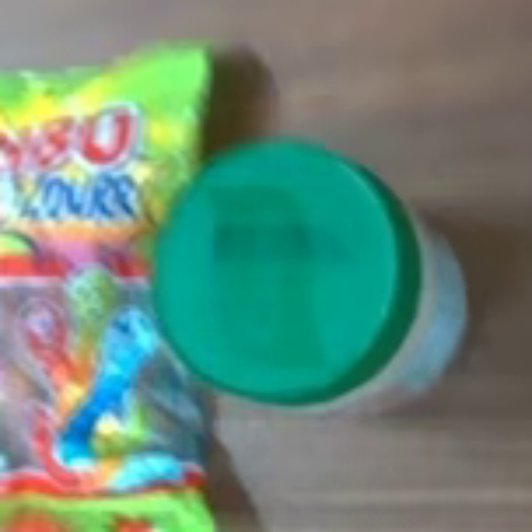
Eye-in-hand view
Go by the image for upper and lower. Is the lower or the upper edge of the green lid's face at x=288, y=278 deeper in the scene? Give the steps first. Normal (right, down, forward): [-0.34, -0.16, -0.93]
Result: The upper edge.
